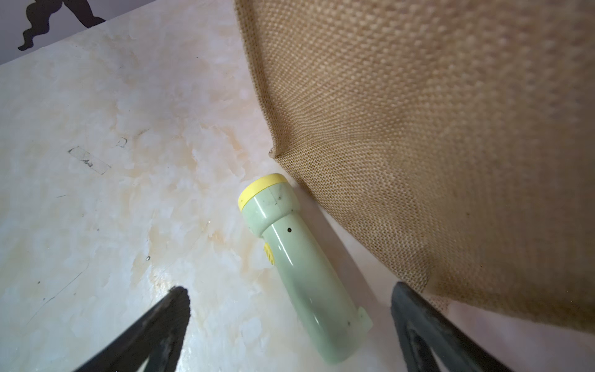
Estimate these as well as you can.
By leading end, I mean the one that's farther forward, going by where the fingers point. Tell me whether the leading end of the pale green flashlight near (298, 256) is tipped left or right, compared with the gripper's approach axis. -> Left.
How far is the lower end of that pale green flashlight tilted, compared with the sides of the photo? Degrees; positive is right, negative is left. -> 28
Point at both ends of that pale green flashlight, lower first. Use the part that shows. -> (351, 355) and (256, 180)
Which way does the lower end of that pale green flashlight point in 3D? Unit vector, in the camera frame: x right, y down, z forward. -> (0.52, 0.80, -0.28)
